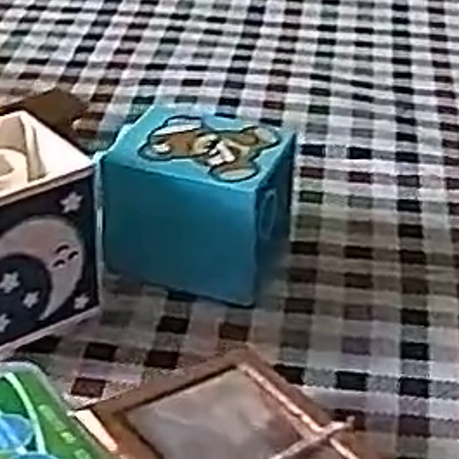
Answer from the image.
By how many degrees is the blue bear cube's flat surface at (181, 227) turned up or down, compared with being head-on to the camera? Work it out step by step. Normal (right, down, forward): (-0.34, 0.44, -0.83)
Result: down by 28 degrees
